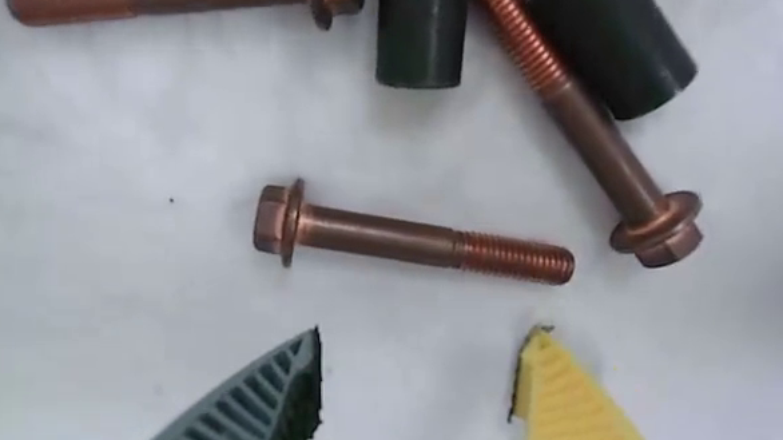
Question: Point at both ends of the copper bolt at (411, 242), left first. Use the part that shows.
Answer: (255, 216) and (574, 269)

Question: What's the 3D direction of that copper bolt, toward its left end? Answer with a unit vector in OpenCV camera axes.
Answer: [-0.98, -0.17, -0.09]

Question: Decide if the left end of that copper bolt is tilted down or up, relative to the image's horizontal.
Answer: up

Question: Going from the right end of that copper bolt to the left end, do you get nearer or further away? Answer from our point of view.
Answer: nearer

